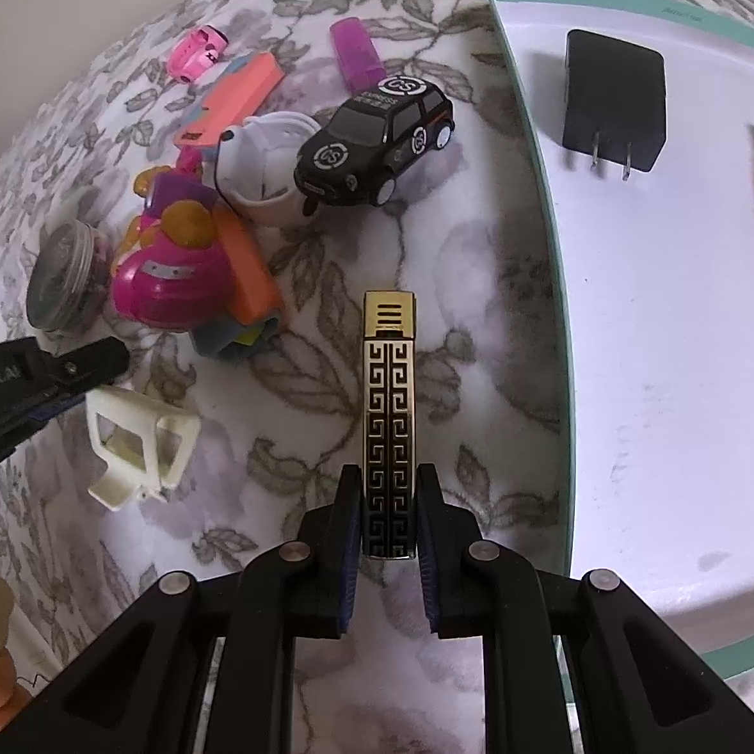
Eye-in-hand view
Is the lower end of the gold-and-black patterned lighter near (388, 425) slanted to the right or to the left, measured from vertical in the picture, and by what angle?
0°
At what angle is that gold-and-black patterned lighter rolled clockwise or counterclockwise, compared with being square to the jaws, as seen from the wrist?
1° CCW
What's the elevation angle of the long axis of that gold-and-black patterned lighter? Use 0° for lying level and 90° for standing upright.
1°
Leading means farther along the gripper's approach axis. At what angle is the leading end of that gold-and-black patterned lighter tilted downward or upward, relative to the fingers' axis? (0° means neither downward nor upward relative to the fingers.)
68° up
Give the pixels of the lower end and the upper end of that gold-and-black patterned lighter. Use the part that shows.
(388, 558) and (387, 291)
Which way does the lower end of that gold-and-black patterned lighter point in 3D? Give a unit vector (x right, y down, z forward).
x=0.00, y=0.99, z=-0.11
